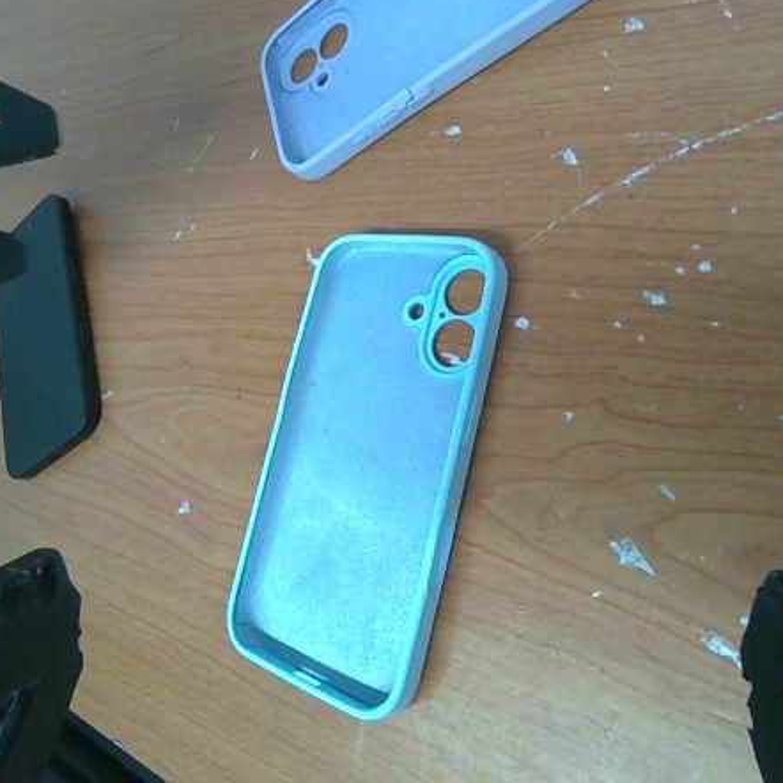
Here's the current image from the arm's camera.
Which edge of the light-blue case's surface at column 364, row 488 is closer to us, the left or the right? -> Right.
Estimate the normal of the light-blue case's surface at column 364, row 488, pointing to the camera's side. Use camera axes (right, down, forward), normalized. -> [-0.54, -0.18, -0.82]
